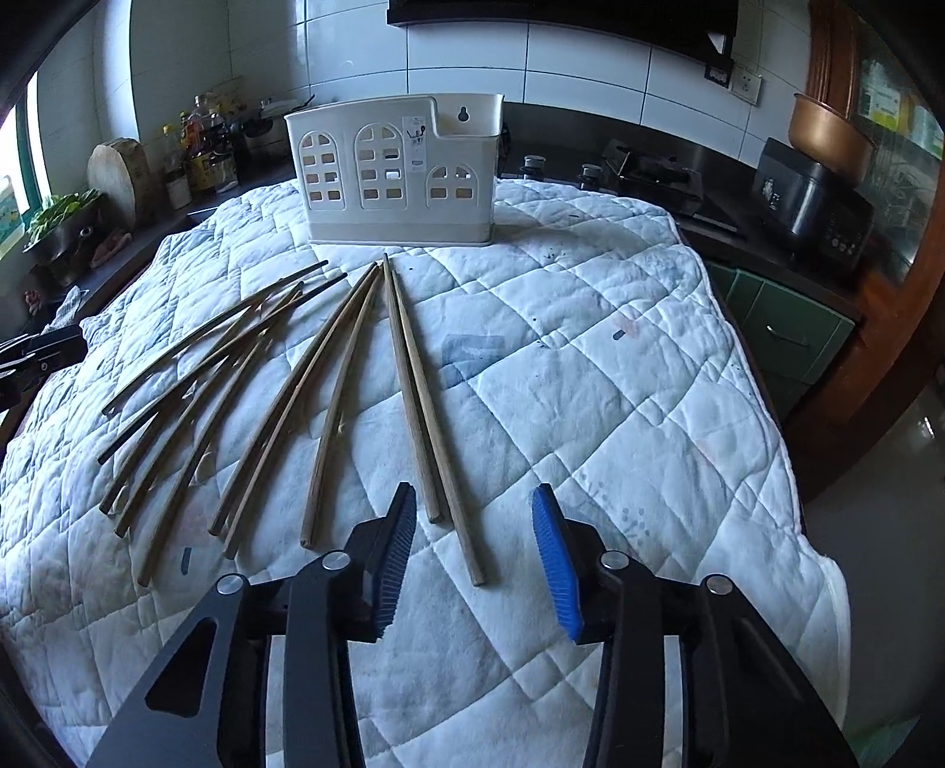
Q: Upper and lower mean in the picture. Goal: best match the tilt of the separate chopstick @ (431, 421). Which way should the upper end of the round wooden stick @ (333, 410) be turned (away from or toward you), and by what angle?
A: turn it 5 deg away from me
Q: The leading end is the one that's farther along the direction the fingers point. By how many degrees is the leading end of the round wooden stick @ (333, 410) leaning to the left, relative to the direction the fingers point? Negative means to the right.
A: 1
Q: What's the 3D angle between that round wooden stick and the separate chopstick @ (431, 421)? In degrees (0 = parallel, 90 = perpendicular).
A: 16 deg
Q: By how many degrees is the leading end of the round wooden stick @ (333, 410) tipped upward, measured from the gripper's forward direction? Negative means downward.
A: 37
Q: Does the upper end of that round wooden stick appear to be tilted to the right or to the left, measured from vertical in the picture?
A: right
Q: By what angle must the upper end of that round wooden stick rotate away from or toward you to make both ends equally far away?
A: turn it 41 deg toward me
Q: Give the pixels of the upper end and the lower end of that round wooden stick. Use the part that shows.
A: (375, 277) and (304, 547)
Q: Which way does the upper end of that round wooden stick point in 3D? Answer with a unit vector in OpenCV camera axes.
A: (-0.01, -0.75, 0.66)
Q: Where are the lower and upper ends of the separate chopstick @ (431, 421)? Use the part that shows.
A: (480, 585) and (389, 256)
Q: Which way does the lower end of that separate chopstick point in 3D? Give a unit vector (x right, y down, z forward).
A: (0.28, 0.73, -0.63)
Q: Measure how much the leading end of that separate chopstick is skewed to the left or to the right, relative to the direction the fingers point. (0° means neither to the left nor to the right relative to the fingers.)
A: 20 deg left
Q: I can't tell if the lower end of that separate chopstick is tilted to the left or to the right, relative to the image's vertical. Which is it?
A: right
